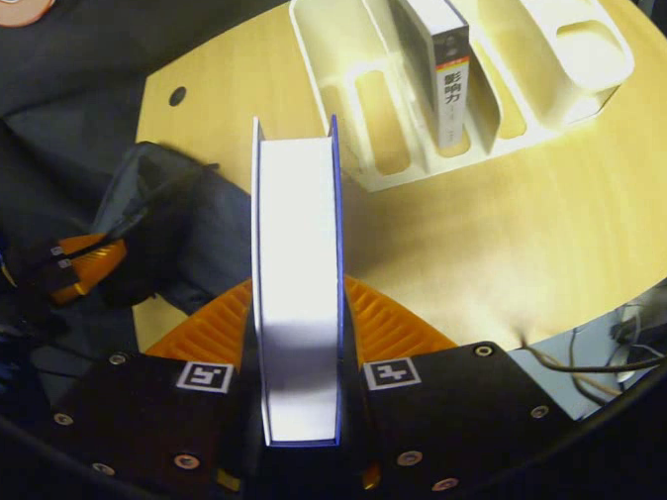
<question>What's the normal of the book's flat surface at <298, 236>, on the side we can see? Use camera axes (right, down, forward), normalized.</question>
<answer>x=0.07, y=0.03, z=-1.00</answer>
